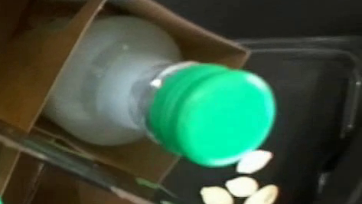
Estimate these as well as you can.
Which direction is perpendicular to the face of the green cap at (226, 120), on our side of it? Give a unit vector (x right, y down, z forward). (0.27, 0.29, -0.92)
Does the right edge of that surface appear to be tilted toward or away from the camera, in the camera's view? away from the camera
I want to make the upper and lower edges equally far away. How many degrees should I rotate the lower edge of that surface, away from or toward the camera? turn it 20° toward the camera
